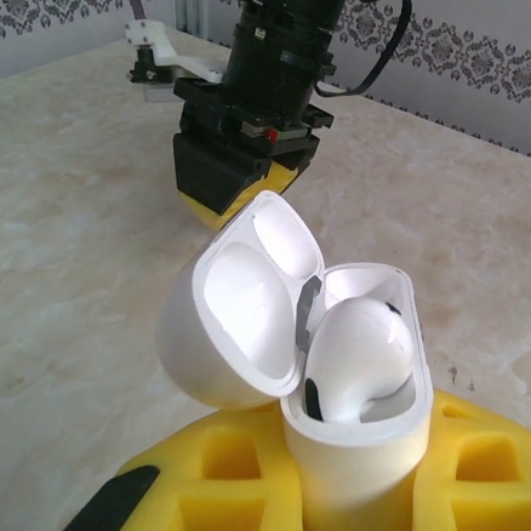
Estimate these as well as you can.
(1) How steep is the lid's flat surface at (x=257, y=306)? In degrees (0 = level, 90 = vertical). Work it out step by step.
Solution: Normal (right, down, forward): x=0.72, y=-0.57, z=-0.40
Up: x=0.06, y=-0.70, z=-0.71
Result: 43 degrees.
